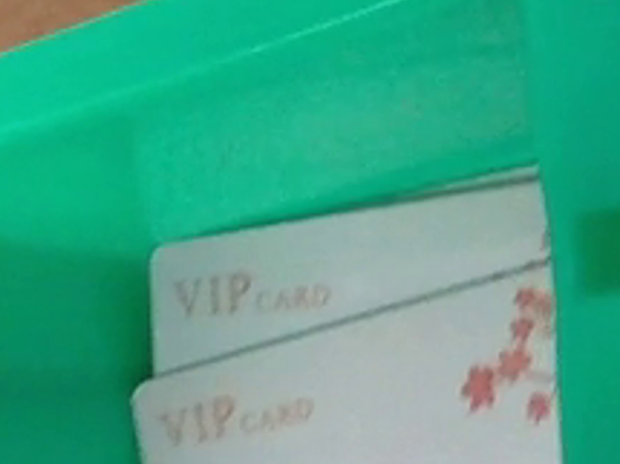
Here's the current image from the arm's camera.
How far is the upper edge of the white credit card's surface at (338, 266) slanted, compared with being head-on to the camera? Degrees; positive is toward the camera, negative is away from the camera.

-3

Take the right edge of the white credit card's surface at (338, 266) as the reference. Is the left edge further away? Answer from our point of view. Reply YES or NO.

YES

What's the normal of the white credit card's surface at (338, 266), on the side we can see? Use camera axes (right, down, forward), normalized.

[-0.50, -0.07, -0.86]

